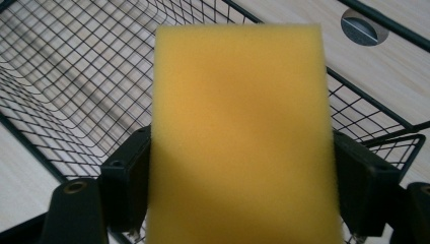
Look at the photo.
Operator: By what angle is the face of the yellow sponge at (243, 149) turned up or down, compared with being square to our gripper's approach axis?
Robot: Up by 27 degrees
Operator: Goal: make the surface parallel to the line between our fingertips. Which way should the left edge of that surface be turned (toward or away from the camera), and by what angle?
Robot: Turn it toward the camera by 1 degree
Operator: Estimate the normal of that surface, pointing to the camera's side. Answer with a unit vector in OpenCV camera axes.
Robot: [-0.01, -0.17, -0.99]
